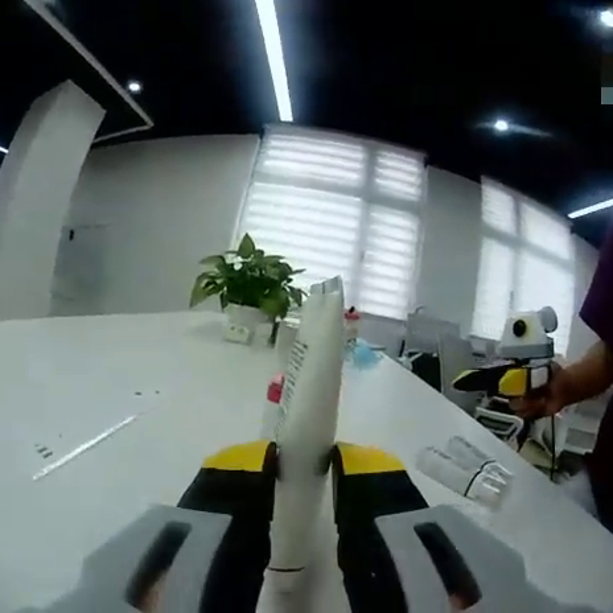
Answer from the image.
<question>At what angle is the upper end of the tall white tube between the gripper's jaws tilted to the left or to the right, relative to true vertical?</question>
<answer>Left by 4°.</answer>
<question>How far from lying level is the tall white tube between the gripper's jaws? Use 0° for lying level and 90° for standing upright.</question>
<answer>82°.</answer>
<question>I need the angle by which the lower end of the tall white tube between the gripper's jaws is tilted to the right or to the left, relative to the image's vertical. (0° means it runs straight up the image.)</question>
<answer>Left by 9°.</answer>
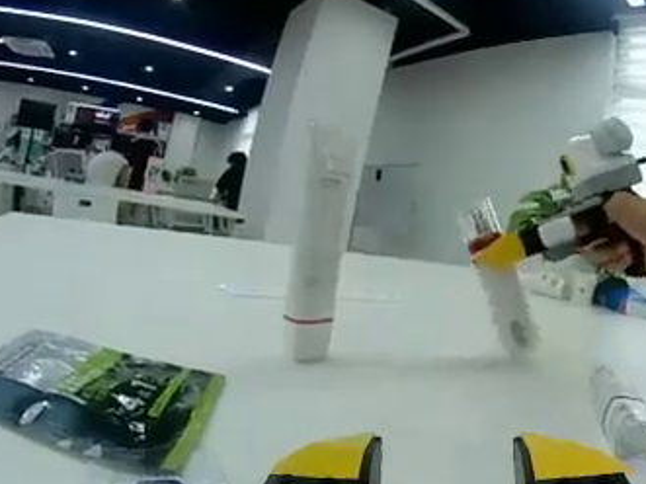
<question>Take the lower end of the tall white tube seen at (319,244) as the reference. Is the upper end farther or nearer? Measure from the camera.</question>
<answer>Nearer.</answer>
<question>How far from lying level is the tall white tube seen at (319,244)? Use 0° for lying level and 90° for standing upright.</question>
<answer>86°.</answer>
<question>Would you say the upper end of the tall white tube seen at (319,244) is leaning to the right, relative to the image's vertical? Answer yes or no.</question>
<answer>Yes.</answer>
